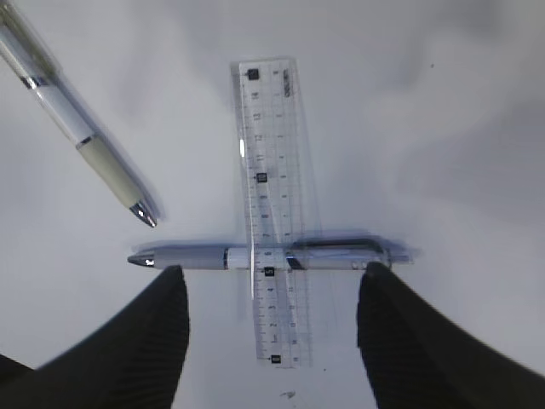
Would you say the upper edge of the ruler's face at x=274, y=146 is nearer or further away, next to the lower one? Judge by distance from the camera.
Nearer

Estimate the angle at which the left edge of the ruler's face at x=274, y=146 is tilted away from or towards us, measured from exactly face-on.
7° away

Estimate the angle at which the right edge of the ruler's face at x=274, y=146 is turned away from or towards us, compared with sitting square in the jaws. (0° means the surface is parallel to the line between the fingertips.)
8° towards

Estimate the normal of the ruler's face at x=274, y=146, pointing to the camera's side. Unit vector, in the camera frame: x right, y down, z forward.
[-0.12, 0.33, -0.93]

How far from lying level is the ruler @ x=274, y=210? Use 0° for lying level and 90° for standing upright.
5°

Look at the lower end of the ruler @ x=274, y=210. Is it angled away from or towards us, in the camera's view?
Away

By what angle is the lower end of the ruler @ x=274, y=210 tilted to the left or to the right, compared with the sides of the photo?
2° right

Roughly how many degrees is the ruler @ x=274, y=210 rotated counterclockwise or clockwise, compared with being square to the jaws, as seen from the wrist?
2° CCW

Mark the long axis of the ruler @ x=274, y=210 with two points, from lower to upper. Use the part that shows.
x=280, y=368 and x=268, y=59

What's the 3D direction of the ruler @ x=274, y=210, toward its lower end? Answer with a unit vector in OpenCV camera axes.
[0.04, 0.97, 0.26]

